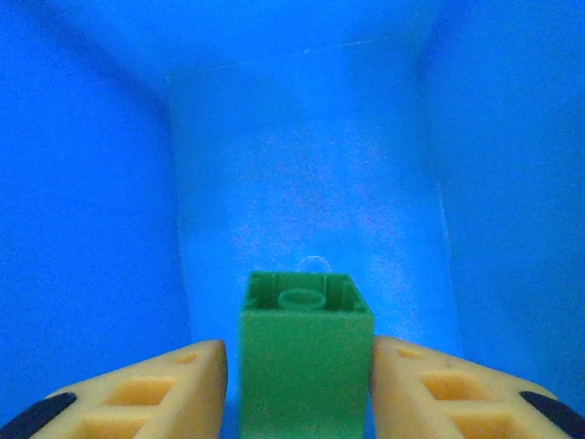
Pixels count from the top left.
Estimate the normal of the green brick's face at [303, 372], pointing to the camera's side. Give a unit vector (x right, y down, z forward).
x=0.03, y=0.16, z=-0.99

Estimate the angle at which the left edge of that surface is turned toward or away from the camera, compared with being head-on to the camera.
toward the camera by 4°

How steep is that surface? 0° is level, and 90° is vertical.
15°

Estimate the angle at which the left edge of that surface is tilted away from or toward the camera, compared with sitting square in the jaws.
toward the camera by 2°

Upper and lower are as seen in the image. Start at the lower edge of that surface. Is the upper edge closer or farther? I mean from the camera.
closer

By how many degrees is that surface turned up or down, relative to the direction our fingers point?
up by 16°

